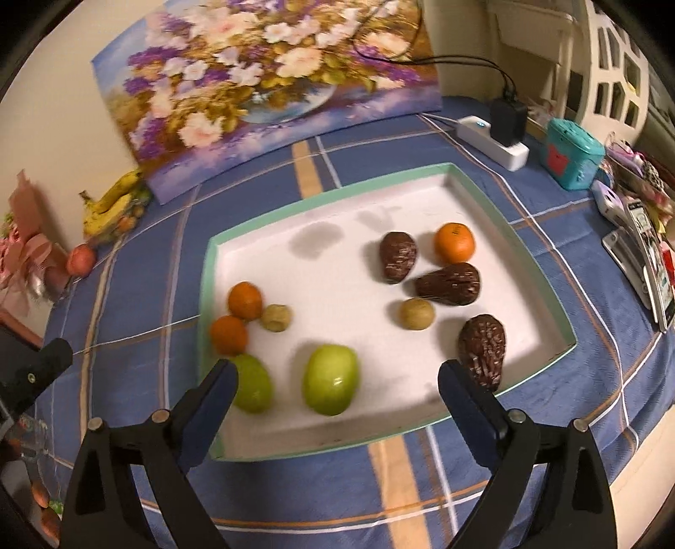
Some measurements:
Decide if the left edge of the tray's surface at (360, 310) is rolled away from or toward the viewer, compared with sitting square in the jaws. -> Away from the viewer
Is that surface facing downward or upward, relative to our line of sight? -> Upward
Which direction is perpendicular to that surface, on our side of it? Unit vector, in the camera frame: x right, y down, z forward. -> x=-0.21, y=-0.54, z=-0.82
